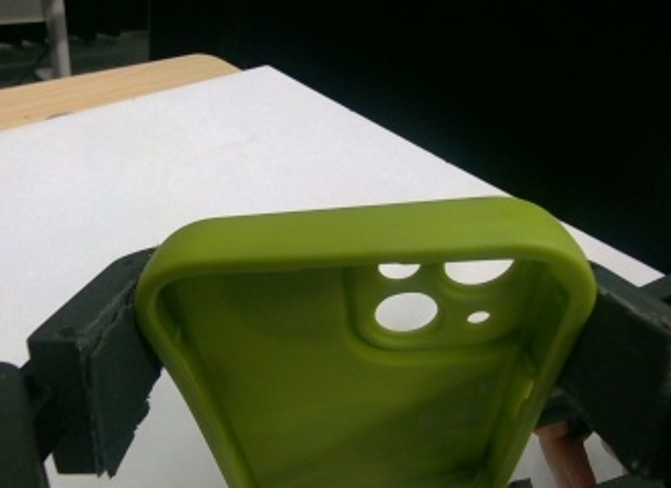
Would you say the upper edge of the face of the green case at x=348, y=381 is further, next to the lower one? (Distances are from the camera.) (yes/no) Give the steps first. Normal (right, down, forward): [0.07, 0.52, -0.85]
Result: no
